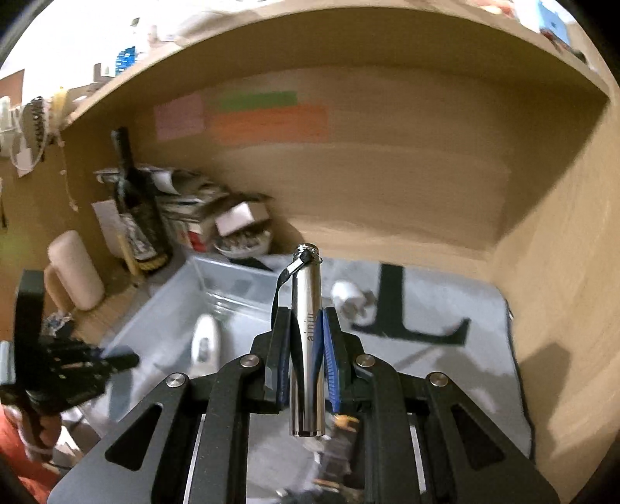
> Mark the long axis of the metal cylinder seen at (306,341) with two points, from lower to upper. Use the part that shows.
(306,436) and (306,244)
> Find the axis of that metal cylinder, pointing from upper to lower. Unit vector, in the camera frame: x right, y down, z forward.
(0.01, 0.79, -0.61)
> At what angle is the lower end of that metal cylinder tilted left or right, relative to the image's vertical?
0 degrees
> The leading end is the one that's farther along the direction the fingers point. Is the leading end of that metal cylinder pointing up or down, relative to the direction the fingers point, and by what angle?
39 degrees up
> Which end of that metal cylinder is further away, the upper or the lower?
upper
